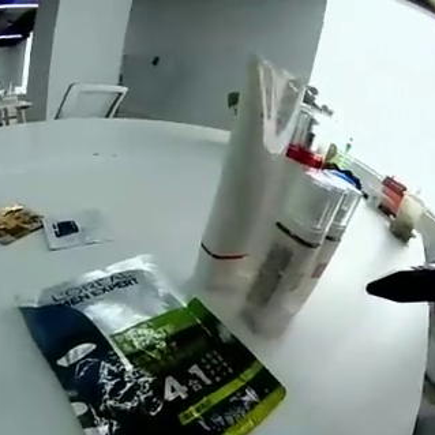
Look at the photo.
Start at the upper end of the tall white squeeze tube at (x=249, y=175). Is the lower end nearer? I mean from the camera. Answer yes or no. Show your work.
Ends: lower (x=213, y=291); upper (x=276, y=62)
Axis, upper to lower (right, down, forward): (-0.25, 0.89, 0.37)
Result: no

